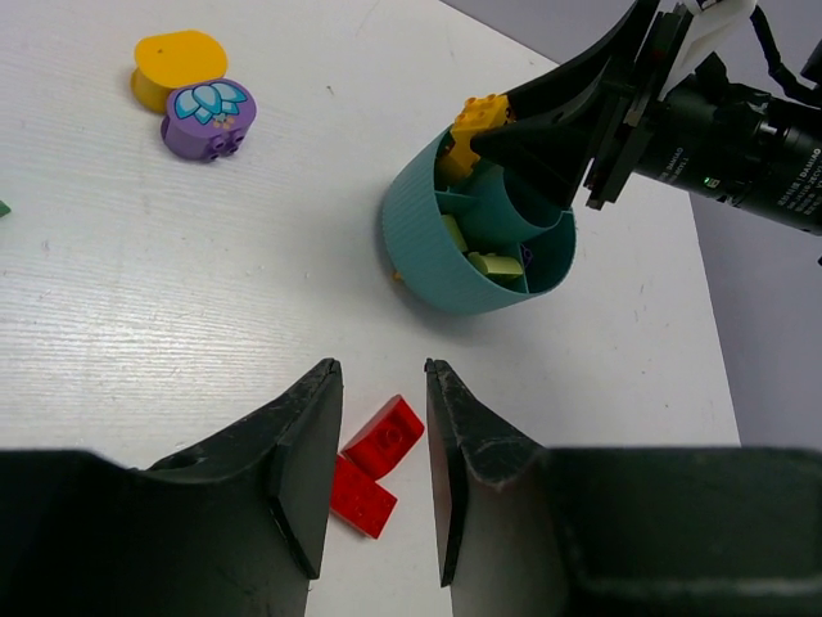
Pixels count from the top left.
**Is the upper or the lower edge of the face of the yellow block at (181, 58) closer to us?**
lower

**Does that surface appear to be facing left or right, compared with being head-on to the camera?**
right

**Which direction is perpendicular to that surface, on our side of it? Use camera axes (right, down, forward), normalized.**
x=0.52, y=-0.24, z=-0.82

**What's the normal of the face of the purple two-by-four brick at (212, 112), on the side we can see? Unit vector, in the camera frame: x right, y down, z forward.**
x=0.54, y=-0.21, z=-0.81

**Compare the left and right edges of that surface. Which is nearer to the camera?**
left

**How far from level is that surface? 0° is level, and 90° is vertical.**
2 deg

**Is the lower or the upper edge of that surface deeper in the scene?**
upper

